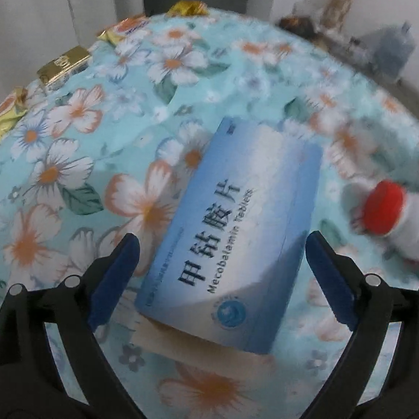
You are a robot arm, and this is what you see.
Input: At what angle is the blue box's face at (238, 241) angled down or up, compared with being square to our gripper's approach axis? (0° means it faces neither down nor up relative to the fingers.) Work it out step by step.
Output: Normal (right, down, forward): [0.06, -0.33, -0.94]
Fingers: [0.05, -0.40, 0.91]
Result: up by 43°
